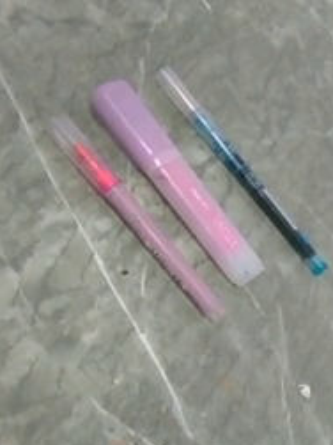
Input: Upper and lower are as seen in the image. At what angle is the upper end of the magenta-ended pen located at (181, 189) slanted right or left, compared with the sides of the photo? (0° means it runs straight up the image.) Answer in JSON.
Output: {"direction": "left", "degrees": 39}
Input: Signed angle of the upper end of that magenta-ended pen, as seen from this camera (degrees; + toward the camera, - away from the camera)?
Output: -7
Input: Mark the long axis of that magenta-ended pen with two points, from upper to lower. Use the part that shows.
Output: (98, 85) and (253, 278)
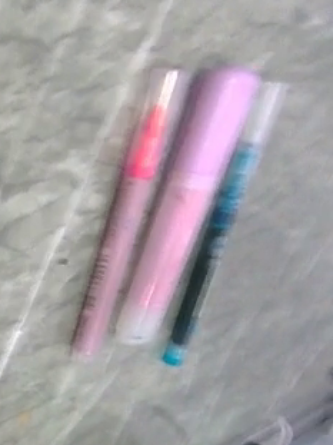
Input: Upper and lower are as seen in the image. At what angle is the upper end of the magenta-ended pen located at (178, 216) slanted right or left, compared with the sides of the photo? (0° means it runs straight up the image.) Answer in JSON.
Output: {"direction": "right", "degrees": 20}
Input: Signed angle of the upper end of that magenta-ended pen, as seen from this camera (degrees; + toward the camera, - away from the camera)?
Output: 6
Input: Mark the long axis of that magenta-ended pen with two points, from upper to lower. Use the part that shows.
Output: (232, 67) and (132, 345)
